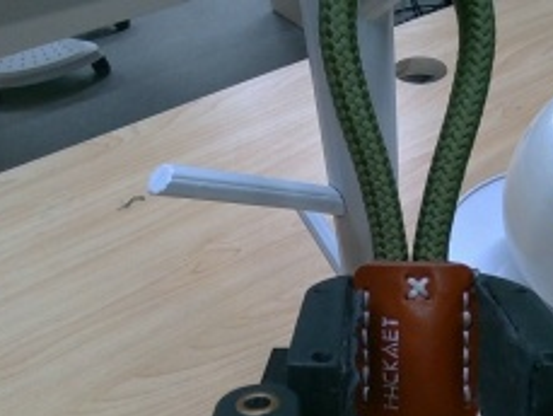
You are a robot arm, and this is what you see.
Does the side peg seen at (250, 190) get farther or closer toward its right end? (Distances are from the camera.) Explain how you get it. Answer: Ends: right (345, 202); left (148, 176)
Axis, left to right (right, down, forward): (0.79, 0.08, 0.60)
Result: farther
